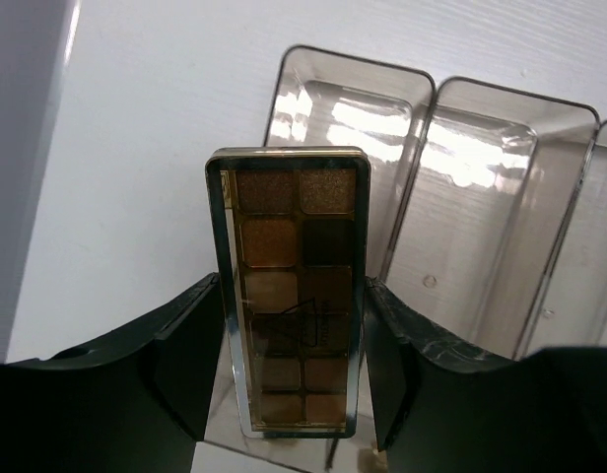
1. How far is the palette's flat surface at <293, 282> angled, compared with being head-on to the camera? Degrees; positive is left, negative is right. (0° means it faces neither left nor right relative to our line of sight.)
4
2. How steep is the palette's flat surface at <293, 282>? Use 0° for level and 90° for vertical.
19 deg
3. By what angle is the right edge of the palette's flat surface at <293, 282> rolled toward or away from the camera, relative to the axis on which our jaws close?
toward by 1 deg
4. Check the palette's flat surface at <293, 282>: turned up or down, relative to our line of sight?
down
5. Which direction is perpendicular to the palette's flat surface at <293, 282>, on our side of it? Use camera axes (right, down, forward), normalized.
[-0.03, 0.44, -0.90]
